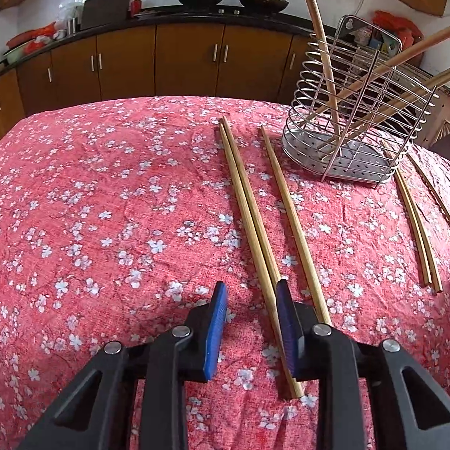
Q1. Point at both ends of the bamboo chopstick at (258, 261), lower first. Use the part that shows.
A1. (295, 398) and (221, 123)

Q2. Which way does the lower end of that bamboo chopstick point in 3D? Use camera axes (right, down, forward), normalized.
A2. [0.15, 0.79, -0.59]

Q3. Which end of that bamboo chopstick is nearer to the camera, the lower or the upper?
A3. the lower end

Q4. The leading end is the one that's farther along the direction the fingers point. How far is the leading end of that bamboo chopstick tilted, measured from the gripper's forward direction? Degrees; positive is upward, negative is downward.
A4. 40

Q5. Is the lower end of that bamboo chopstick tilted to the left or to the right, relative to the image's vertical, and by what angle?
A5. to the right by 15°

